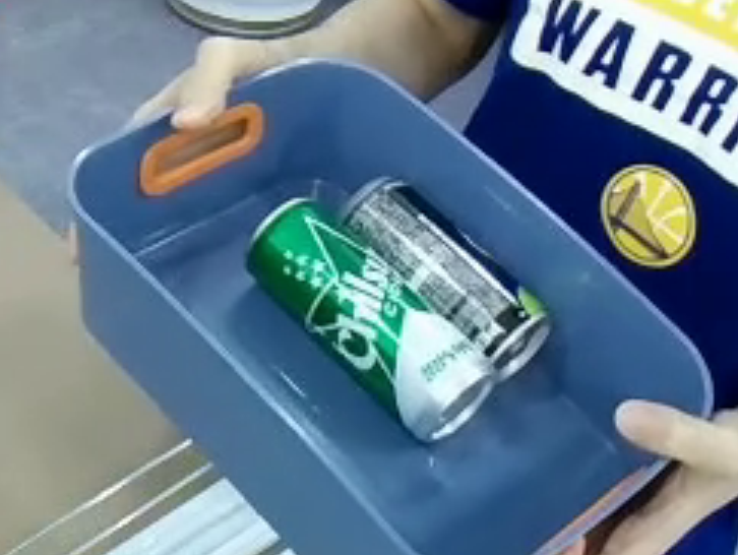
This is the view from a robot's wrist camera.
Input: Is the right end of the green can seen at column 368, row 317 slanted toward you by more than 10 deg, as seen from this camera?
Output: Yes.
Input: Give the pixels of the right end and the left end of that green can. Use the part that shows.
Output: column 471, row 416 and column 263, row 222
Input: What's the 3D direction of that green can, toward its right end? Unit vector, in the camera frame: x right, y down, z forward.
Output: x=0.68, y=0.63, z=-0.38
